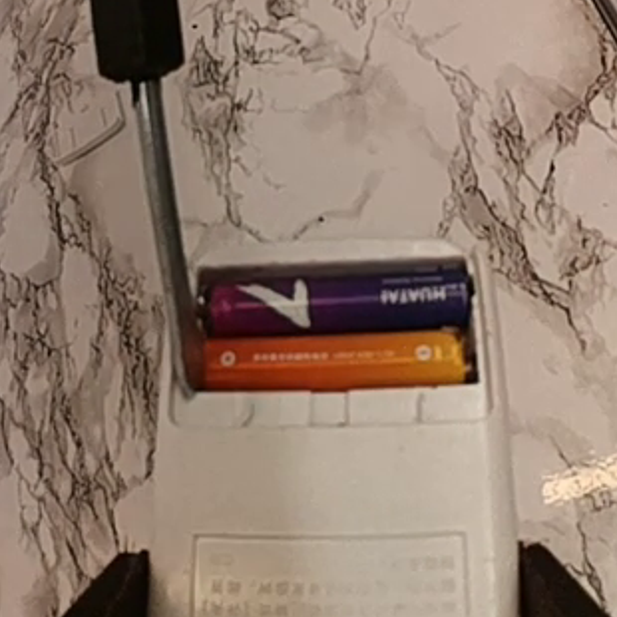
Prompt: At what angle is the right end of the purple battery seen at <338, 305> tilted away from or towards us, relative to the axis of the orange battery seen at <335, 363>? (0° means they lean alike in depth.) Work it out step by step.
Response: Ends: right <471, 299>; left <205, 309>
Axis, left to right (right, down, forward): x=0.99, y=-0.04, z=-0.10
Other ends: right <466, 358>; left <203, 364>
Other axis, left to right: x=0.99, y=-0.03, z=-0.13
Result: 1 deg away

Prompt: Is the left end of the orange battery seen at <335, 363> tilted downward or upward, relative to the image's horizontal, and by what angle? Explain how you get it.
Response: Ends: left <203, 364>; right <466, 358>
Result: 1 deg down

